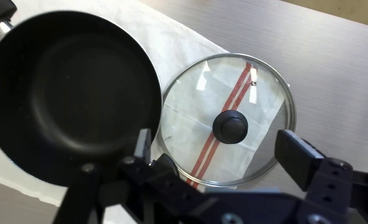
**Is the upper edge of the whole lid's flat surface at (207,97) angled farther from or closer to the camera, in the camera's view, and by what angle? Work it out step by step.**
Normal (right, down, forward): (0.04, 0.20, -0.98)
Result: closer to the camera by 8 degrees

